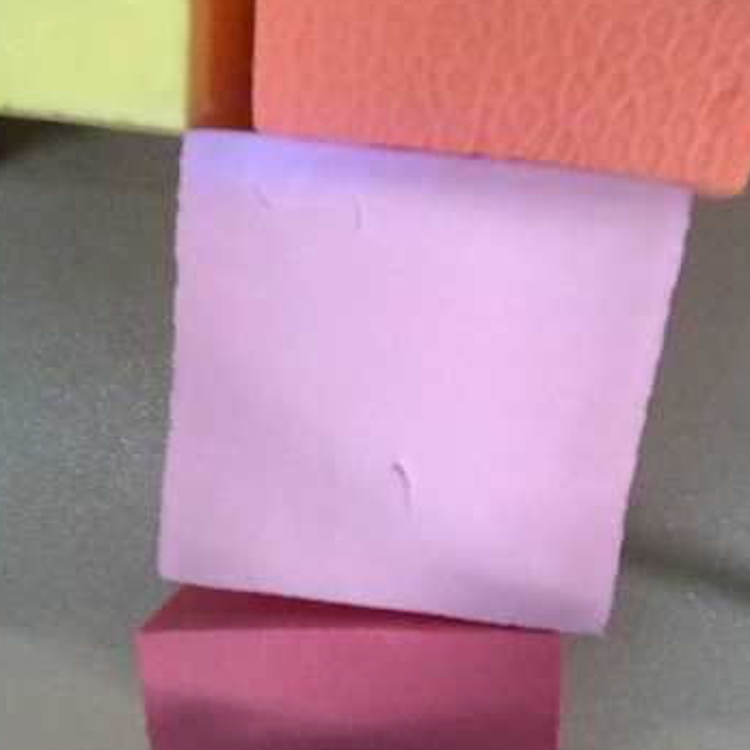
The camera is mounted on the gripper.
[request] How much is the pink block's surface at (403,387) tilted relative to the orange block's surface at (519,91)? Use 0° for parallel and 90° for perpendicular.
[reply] 4°
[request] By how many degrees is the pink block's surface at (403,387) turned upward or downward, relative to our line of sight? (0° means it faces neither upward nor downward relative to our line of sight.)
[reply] 7° downward
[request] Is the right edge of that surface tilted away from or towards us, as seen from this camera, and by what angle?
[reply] 4° towards us
